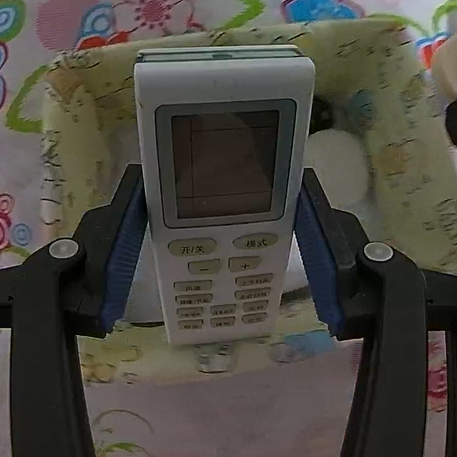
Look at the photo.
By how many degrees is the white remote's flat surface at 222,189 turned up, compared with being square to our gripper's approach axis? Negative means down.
-5
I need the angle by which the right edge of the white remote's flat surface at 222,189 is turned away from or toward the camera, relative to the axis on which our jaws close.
away from the camera by 5°
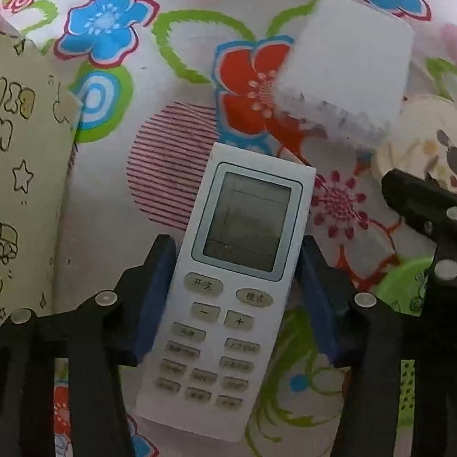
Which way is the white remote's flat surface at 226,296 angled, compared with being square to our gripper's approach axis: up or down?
up
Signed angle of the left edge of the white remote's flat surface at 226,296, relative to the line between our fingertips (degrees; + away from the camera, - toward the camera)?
1
